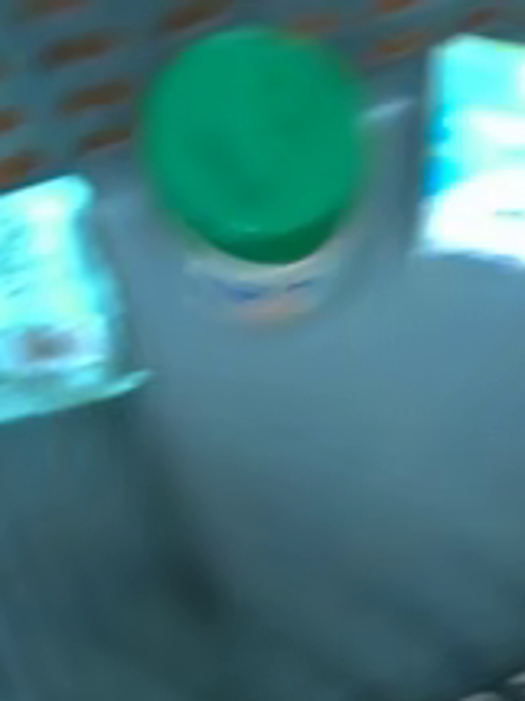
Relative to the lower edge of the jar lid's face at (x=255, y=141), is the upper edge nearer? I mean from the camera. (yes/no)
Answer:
no
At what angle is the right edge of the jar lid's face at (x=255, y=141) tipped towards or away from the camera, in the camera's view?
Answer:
4 deg towards the camera
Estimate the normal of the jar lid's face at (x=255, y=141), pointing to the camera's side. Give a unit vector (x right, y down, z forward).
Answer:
(-0.06, -0.16, -0.99)
